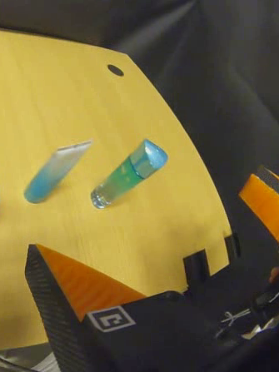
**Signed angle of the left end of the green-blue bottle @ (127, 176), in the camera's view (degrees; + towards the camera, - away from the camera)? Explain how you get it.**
Ends: left (92, 204); right (159, 146)
Axis, right to left (right, down, forward): (-0.57, 0.46, 0.68)
Result: -45

